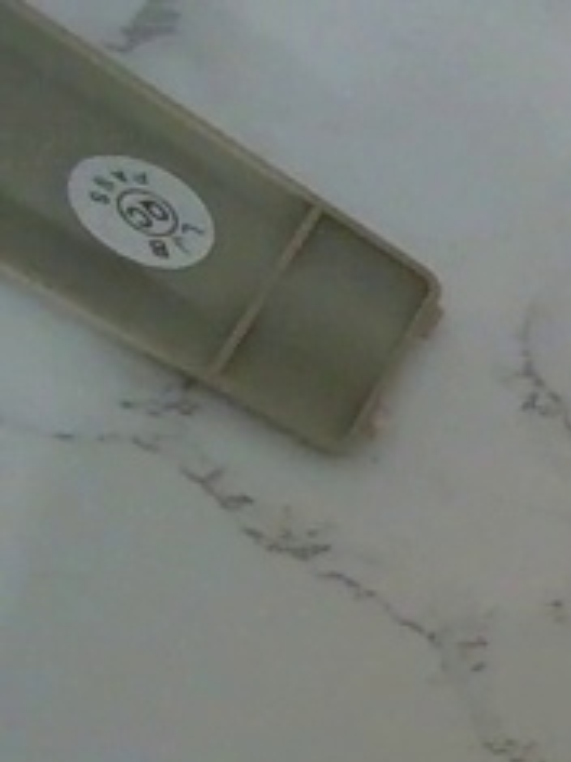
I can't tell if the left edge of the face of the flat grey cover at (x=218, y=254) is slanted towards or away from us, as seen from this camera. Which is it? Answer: towards
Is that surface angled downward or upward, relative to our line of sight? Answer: up
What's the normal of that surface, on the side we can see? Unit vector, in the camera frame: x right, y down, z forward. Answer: [0.22, -0.39, -0.89]
